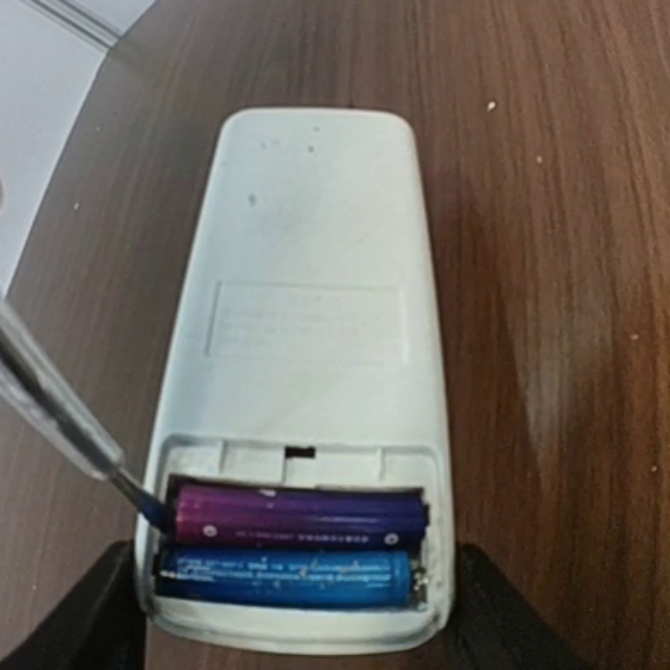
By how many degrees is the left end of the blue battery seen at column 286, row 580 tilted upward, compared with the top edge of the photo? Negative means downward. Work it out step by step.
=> Ends: left column 159, row 572; right column 413, row 578
Result: 1
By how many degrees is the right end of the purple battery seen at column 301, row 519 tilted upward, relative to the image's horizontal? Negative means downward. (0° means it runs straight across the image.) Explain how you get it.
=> Ends: right column 427, row 521; left column 175, row 510
Result: -2
